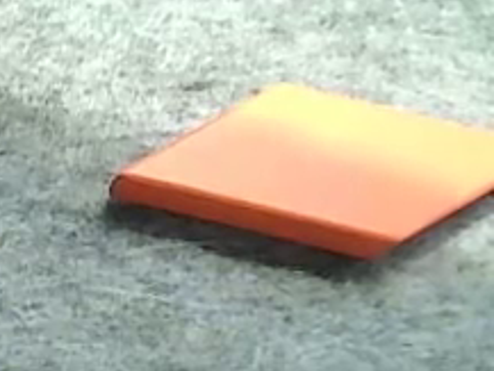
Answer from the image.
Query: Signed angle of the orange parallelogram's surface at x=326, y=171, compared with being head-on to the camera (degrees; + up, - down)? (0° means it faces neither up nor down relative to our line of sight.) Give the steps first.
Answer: Normal (right, down, forward): x=0.38, y=-0.42, z=-0.82
Result: 28
